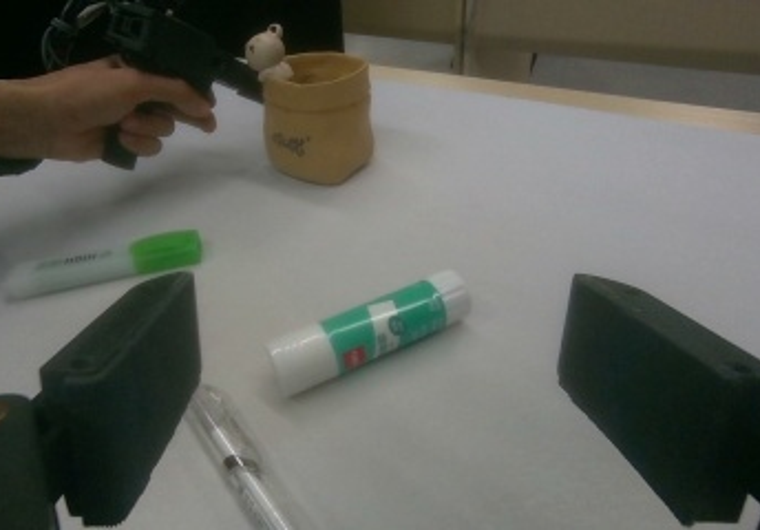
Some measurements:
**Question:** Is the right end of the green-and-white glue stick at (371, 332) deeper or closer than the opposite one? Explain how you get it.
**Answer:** Ends: right (467, 290); left (275, 373)
Axis, left to right (right, down, forward): (0.87, -0.34, 0.34)
Result: deeper

